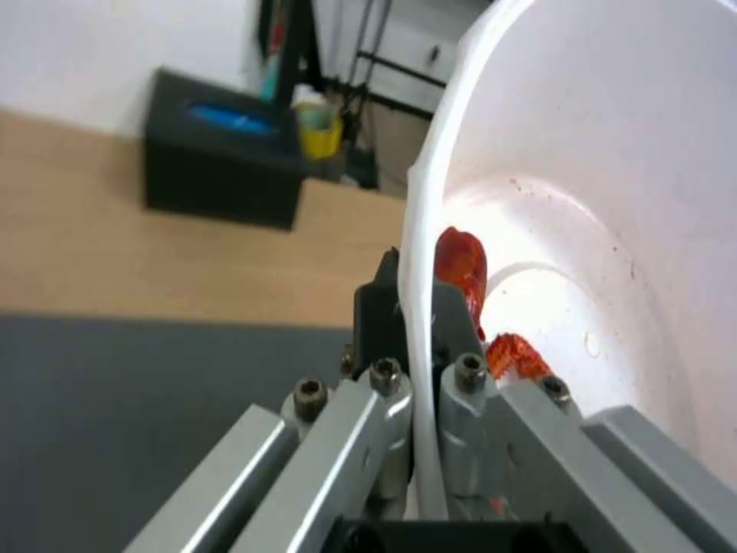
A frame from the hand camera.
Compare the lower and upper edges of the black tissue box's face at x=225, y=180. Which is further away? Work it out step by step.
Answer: Normal (right, down, forward): [0.21, 0.72, -0.66]
Result: lower
